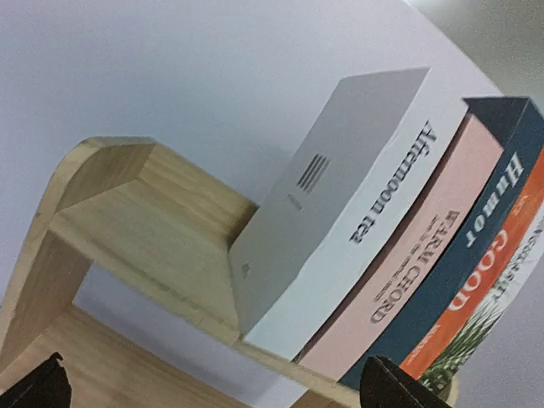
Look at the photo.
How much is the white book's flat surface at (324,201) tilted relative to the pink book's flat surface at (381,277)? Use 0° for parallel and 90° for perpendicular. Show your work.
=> Normal (right, down, forward): [-0.81, -0.49, -0.32]
Other normal: [0.16, 0.27, -0.95]
Result: 87°
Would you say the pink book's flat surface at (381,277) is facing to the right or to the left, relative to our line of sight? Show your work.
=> Normal (right, down, forward): [0.16, 0.27, -0.95]
Result: right
